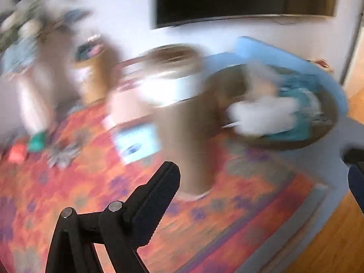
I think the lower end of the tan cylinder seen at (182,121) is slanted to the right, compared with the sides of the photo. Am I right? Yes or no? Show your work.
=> Ends: lower (201,195); upper (170,45)
Result: yes
